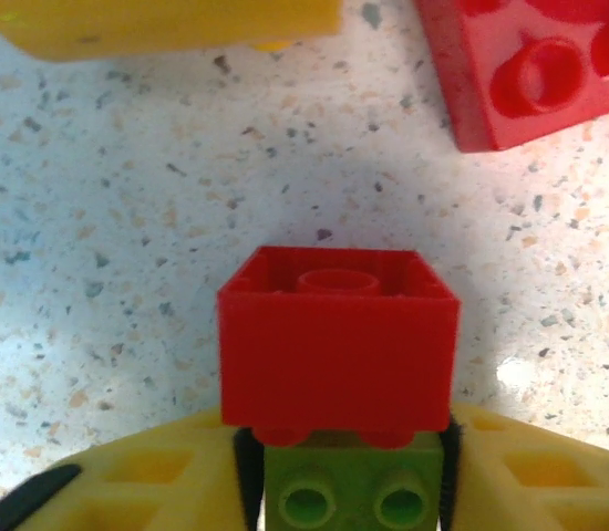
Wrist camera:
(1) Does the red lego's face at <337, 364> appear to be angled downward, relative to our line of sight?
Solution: yes
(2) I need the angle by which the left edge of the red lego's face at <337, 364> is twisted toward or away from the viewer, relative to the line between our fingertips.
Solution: 3 deg toward the viewer
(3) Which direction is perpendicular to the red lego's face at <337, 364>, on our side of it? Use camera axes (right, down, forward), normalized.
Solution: (-0.06, 0.23, -0.97)
